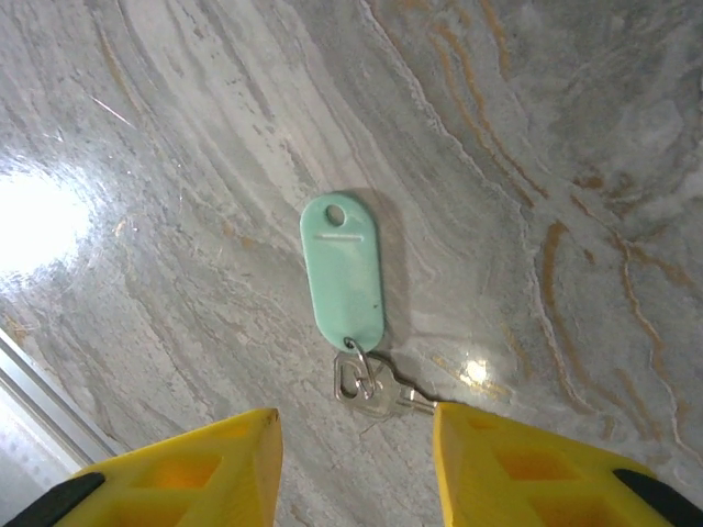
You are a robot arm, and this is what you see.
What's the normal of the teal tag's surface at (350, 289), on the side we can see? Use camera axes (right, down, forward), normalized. x=-0.40, y=0.39, z=-0.83
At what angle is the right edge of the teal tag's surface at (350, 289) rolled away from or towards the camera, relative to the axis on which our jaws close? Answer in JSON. {"direction": "towards", "degrees": 24}
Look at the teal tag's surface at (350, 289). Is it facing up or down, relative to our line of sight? Down.
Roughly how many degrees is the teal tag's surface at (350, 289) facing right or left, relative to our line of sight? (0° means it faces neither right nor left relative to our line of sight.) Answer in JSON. {"direction": "left", "degrees": 27}
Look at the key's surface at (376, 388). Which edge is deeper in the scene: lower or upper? Lower.
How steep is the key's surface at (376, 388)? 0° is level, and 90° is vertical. 4 deg.
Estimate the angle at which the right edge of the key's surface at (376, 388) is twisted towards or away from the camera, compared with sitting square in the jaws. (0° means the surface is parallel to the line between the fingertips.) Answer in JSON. {"direction": "towards", "degrees": 27}
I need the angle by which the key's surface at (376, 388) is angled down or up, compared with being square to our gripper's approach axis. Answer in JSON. {"direction": "down", "degrees": 1}
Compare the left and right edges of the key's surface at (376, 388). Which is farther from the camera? Left.
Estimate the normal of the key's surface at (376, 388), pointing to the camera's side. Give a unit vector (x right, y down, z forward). x=-0.46, y=0.40, z=-0.80
